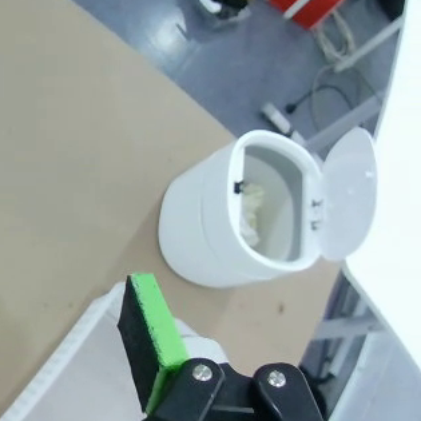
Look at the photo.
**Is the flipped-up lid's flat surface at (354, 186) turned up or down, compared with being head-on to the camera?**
up

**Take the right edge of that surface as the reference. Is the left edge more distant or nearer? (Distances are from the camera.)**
more distant

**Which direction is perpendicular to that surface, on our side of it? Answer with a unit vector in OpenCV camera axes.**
x=-0.96, y=-0.10, z=-0.24

